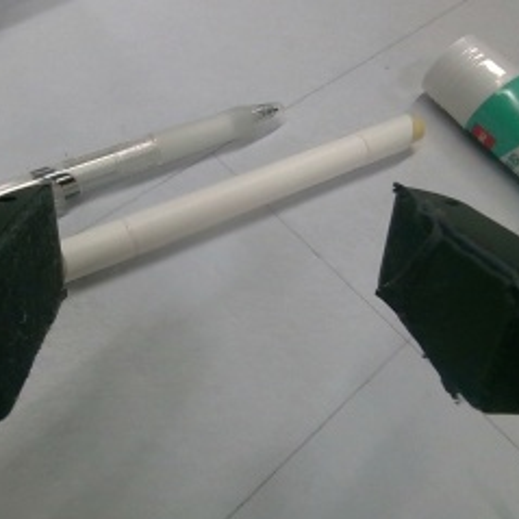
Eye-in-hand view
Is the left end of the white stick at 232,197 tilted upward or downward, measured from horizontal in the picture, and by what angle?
Down by 21 deg

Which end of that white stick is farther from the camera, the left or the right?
Right

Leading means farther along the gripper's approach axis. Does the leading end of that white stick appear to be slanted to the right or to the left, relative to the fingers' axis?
Right

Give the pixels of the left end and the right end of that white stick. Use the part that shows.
59,265 and 424,124

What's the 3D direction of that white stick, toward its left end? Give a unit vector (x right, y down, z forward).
x=-0.83, y=0.37, z=-0.42

